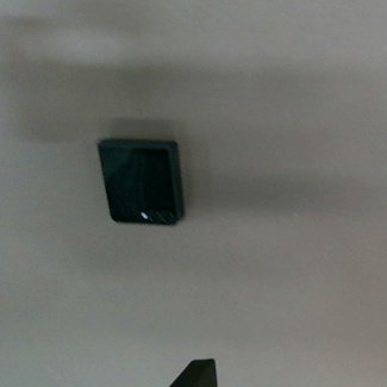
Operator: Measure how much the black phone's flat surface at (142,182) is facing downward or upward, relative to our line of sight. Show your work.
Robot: Normal (right, down, forward): x=-0.39, y=0.34, z=-0.85
Result: downward by 21 deg
